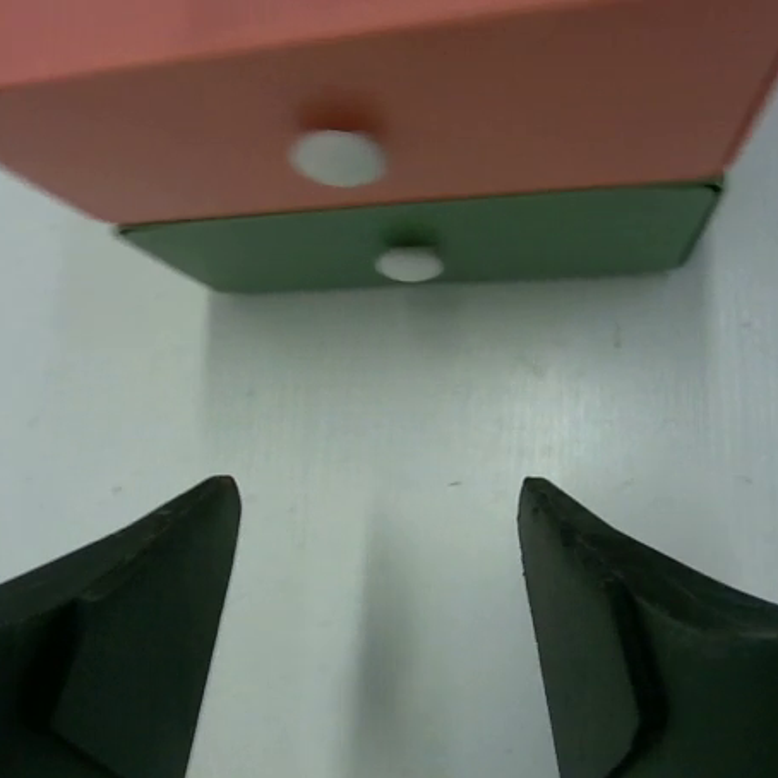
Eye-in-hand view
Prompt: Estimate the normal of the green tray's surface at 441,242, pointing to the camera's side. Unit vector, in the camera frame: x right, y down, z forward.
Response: [-0.03, 0.99, -0.16]

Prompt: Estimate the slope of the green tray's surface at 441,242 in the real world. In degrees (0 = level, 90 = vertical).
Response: 89°

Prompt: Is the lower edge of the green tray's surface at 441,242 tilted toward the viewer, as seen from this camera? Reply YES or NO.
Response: NO

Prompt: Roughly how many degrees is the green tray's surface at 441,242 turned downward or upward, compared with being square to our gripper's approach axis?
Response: 33° down

